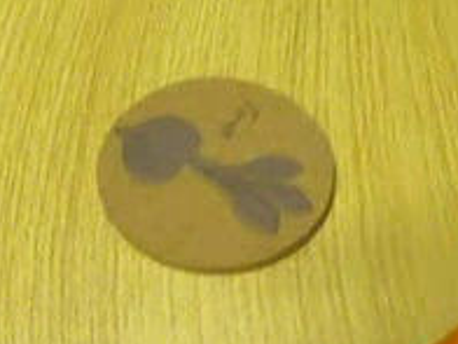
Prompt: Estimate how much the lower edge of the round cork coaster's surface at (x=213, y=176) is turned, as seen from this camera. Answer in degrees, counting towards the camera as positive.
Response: 29

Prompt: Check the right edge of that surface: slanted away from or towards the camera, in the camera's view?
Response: towards

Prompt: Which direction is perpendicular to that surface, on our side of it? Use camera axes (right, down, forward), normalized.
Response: x=-0.12, y=-0.48, z=-0.87

